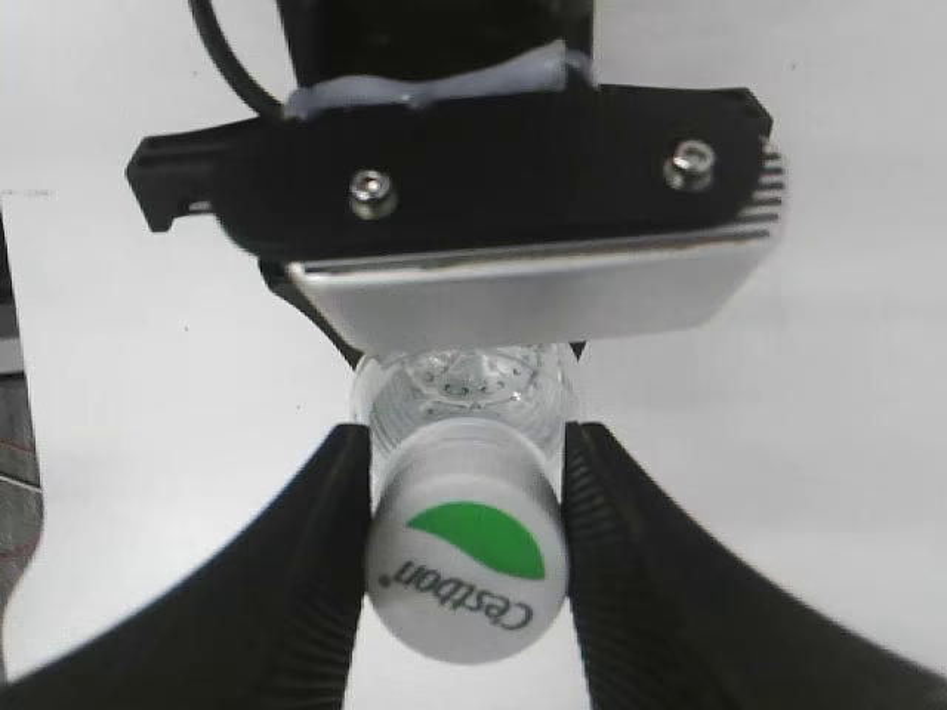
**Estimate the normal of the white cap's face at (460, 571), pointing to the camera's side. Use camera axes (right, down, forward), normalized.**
(-0.05, 0.23, -0.97)

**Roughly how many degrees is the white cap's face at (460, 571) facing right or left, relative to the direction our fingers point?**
5° left

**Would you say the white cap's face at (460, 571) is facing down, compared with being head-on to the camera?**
yep

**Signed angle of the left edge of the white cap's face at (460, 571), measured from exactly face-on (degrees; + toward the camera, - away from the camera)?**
-5

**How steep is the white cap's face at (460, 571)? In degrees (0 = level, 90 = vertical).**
3°

